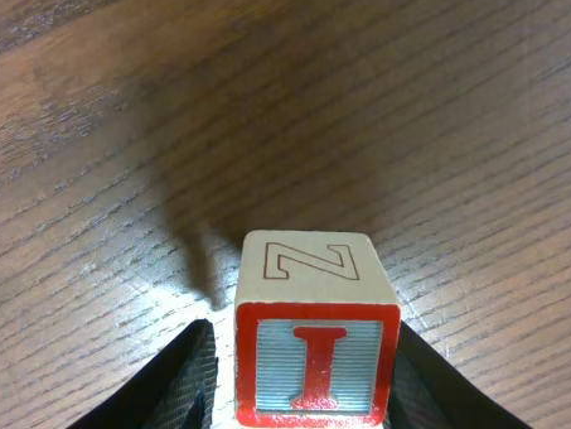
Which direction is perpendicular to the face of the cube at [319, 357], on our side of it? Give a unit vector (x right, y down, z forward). (-0.02, 0.34, -0.94)
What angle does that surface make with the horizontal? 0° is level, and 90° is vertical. 3°
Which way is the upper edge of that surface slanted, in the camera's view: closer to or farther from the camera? closer
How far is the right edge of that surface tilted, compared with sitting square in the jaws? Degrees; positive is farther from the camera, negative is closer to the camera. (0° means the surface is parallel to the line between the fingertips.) 0
